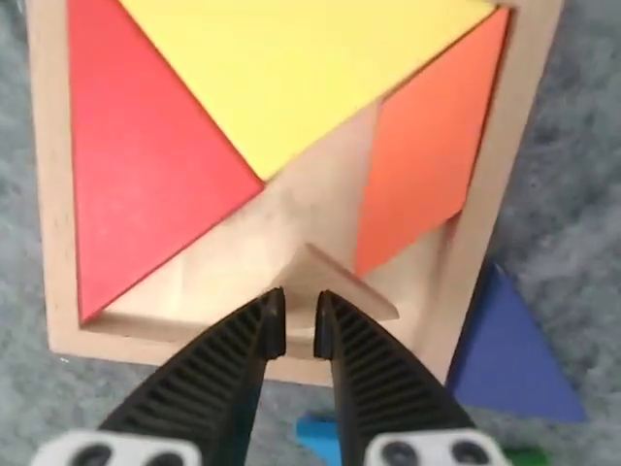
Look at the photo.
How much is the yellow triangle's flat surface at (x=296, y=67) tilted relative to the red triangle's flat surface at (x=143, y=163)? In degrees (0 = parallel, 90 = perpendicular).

3°

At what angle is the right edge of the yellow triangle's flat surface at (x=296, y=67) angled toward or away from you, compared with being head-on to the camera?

0°

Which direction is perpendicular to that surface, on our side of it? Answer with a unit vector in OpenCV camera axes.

[0.02, 0.39, -0.92]

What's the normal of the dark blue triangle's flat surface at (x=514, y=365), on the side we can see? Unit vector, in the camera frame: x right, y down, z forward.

[-0.03, 0.37, -0.93]

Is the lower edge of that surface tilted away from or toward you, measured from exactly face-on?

away

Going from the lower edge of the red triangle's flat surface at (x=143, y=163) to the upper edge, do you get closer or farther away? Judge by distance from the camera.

closer

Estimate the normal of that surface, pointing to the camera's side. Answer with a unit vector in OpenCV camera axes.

[-0.03, 0.36, -0.93]

